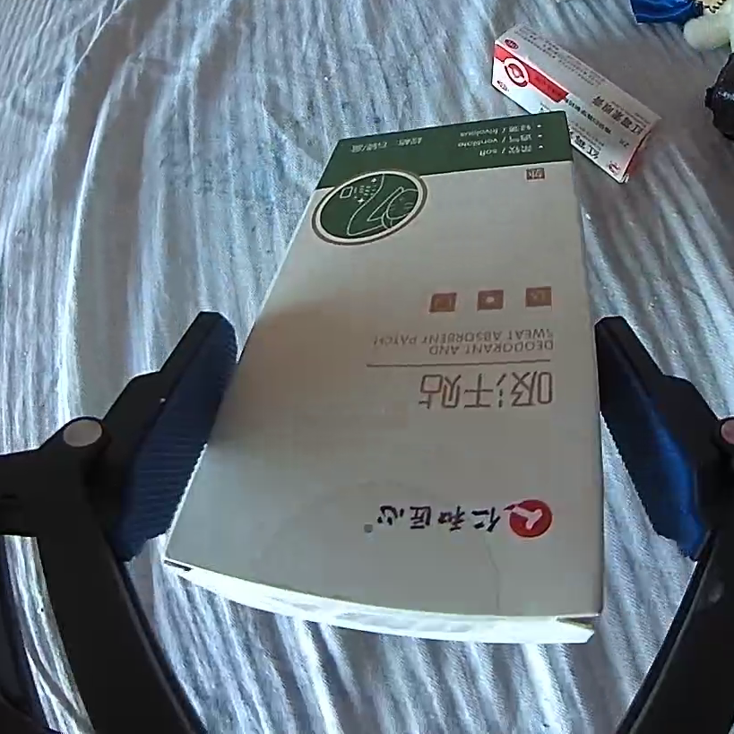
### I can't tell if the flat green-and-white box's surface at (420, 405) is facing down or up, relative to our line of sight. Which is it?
up

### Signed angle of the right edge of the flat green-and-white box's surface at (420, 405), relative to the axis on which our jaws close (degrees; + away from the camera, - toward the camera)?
-14

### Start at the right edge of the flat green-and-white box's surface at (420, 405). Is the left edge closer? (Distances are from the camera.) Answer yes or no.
no

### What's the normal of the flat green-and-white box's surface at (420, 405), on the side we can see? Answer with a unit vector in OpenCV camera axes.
x=-0.28, y=-0.60, z=-0.75

